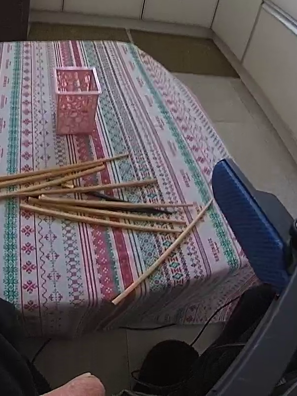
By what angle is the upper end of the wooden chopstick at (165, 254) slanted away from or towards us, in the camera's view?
away from us by 32°

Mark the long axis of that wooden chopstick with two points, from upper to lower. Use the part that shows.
(212, 199) and (113, 304)

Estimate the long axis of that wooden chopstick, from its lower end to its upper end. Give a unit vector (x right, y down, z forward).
x=0.60, y=-0.55, z=0.58

